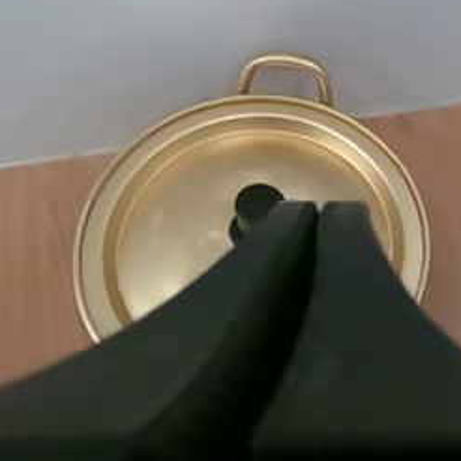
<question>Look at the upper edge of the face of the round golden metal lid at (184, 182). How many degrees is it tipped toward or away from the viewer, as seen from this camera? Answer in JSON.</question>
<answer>{"direction": "away", "degrees": 34}</answer>
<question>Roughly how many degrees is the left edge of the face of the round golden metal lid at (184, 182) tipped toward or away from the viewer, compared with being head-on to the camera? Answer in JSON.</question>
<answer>{"direction": "away", "degrees": 6}</answer>
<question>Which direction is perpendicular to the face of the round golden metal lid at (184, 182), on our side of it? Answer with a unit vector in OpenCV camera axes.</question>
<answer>x=-0.04, y=-0.51, z=-0.86</answer>
